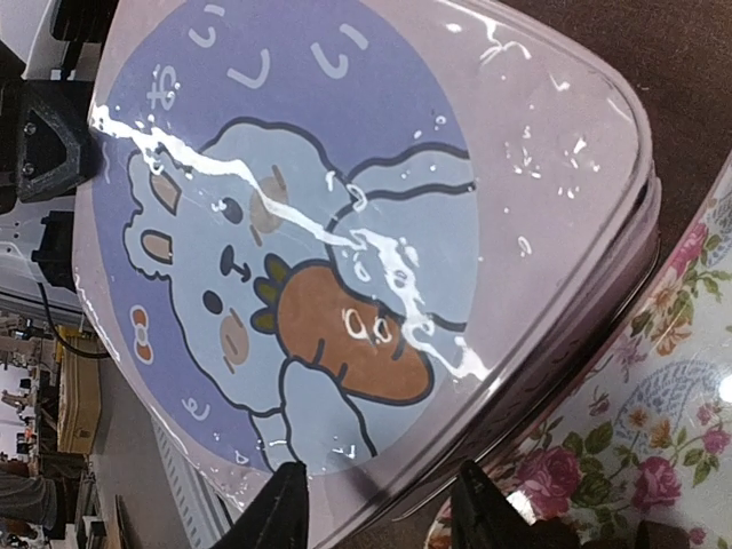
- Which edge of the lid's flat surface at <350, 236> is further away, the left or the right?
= left
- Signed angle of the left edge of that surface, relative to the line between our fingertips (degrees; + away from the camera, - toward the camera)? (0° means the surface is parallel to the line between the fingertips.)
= 23
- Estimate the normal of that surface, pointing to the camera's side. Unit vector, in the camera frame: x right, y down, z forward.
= [-0.42, 0.18, -0.89]
